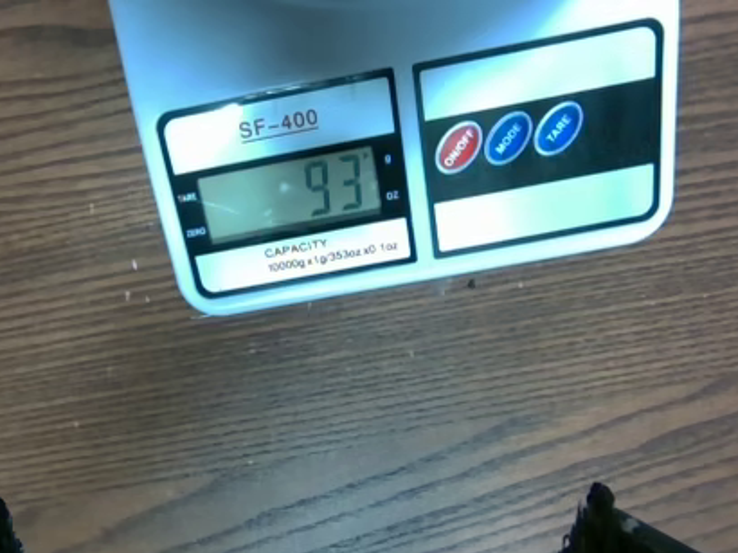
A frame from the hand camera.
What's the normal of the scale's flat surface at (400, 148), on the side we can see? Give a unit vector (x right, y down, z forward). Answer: x=0.11, y=0.25, z=-0.96
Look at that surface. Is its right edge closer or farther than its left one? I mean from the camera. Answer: Farther
